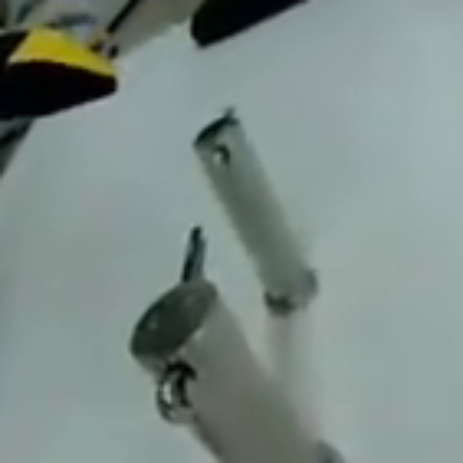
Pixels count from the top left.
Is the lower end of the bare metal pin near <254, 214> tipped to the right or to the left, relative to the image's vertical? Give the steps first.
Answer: Ends: lower <301, 307>; upper <212, 120>
Result: to the right
